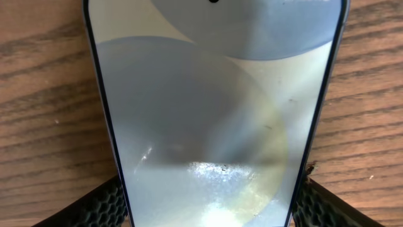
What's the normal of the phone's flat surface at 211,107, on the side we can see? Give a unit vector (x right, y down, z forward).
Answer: [-0.01, 0.44, -0.90]
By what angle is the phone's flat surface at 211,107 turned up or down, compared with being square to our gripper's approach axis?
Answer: 0°
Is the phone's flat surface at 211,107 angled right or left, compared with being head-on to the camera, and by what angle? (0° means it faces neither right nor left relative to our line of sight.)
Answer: 2° right
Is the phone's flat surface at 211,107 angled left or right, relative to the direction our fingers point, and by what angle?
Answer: 0°
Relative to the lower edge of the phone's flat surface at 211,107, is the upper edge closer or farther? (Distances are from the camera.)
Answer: closer
